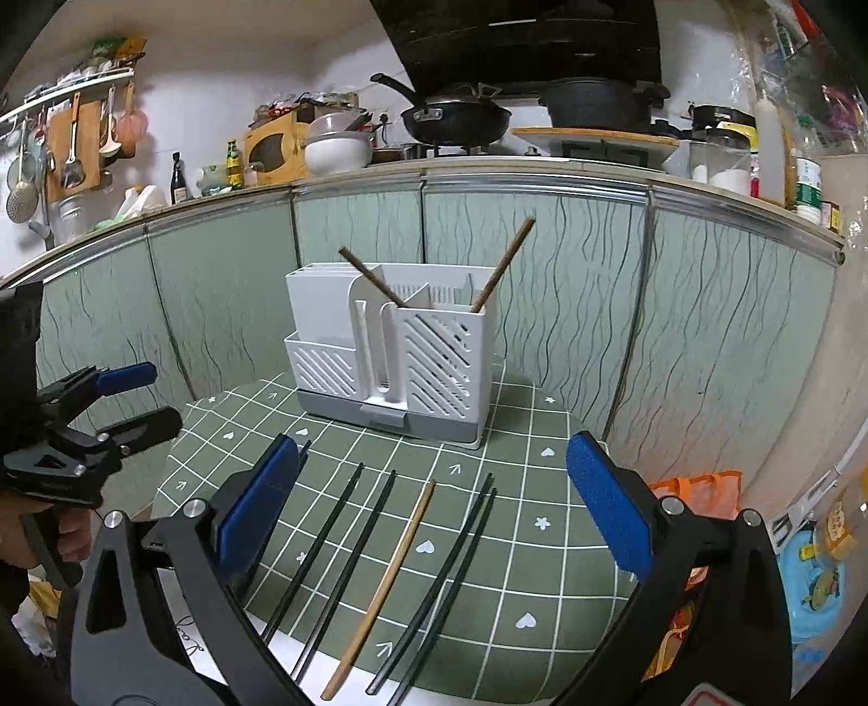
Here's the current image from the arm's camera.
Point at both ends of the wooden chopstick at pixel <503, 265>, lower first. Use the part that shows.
<473, 313> and <532, 217>
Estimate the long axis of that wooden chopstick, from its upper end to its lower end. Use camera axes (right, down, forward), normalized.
[-0.37, 0.64, 0.68]
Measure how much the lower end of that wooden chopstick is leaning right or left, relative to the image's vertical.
31 degrees left
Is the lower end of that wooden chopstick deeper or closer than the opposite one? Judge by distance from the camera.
deeper
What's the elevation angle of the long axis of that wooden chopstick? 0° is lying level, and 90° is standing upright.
61 degrees
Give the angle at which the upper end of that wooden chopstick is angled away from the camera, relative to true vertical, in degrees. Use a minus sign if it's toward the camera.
-13
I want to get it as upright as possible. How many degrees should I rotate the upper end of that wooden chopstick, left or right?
turn it 27 degrees left
